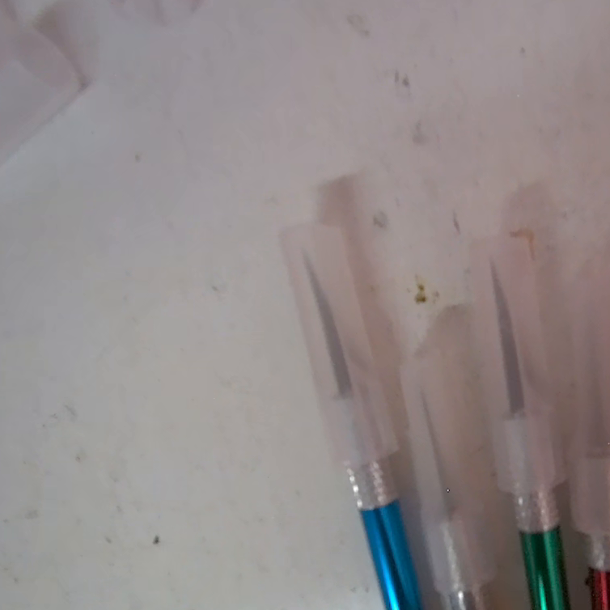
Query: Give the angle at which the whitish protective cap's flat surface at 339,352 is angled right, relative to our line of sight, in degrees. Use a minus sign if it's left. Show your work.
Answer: Normal (right, down, forward): (-0.47, -0.01, -0.88)
Result: -25
